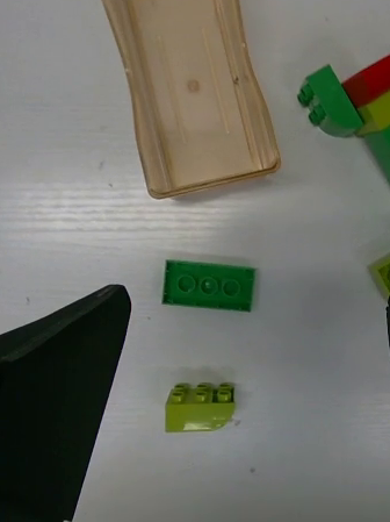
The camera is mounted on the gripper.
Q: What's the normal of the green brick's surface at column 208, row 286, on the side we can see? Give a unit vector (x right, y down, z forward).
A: x=-0.03, y=0.04, z=-1.00
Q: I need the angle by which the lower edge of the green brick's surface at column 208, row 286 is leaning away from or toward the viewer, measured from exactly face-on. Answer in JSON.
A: {"direction": "away", "degrees": 5}
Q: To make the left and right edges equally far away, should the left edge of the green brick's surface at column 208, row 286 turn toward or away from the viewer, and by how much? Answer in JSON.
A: {"turn": "none", "degrees": 0}
